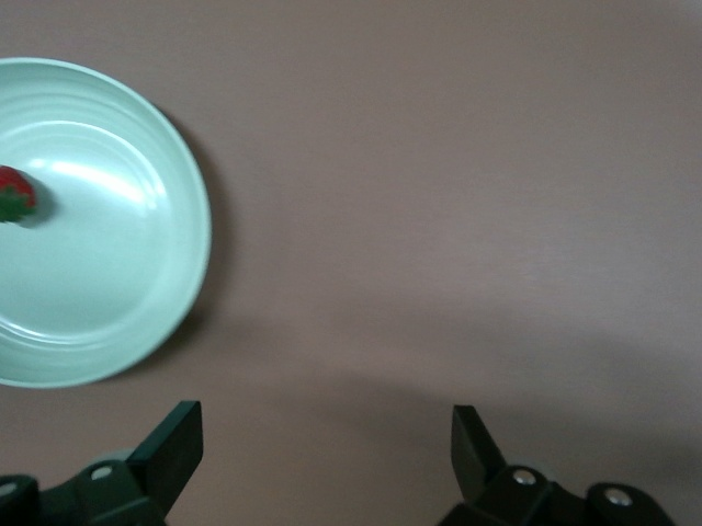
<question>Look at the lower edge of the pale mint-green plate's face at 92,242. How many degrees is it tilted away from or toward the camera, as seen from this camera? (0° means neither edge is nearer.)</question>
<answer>0 degrees</answer>
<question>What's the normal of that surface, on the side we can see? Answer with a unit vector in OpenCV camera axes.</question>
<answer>(0.06, 0.04, -1.00)</answer>
